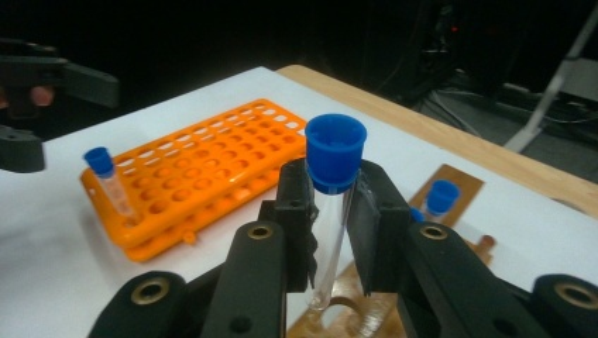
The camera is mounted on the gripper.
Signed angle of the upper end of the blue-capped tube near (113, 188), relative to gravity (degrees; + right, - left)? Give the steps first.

Ends: upper (93, 149); lower (133, 225)
Axis, lower to upper (right, down, forward): x=0.10, y=-0.67, z=-0.73
Up: x=-0.01, y=-0.76, z=-0.65
Result: 1

